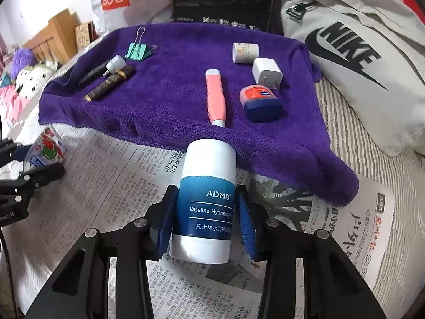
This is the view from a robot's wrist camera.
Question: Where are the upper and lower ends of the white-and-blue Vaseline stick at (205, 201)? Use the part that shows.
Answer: (212, 139) and (198, 262)

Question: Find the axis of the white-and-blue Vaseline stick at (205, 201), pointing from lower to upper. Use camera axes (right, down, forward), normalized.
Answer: (0.09, -0.92, 0.38)

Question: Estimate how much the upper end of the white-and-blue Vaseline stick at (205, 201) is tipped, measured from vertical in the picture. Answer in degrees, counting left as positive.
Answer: -6

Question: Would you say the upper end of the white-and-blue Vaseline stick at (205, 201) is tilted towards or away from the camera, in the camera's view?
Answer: Away from the camera

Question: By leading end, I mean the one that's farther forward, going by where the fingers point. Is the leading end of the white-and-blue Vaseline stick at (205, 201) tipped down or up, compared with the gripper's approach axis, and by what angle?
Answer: Up by 49 degrees

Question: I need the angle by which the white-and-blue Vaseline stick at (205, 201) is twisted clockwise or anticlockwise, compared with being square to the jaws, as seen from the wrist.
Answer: Clockwise by 8 degrees

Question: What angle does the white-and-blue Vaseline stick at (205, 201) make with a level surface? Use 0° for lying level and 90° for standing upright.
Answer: 5 degrees

